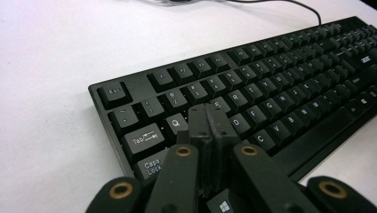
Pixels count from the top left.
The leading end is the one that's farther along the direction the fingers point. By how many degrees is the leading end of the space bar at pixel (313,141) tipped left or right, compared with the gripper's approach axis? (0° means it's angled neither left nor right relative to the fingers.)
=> right by 57 degrees
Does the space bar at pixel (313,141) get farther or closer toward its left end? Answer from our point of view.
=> closer
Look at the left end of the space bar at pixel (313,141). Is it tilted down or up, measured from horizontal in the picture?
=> down
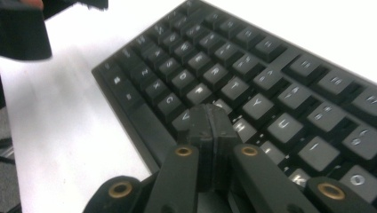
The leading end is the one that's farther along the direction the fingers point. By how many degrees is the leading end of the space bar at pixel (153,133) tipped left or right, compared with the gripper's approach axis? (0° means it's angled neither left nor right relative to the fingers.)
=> left by 39 degrees
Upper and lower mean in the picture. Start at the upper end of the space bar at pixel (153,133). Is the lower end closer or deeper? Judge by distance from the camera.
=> closer
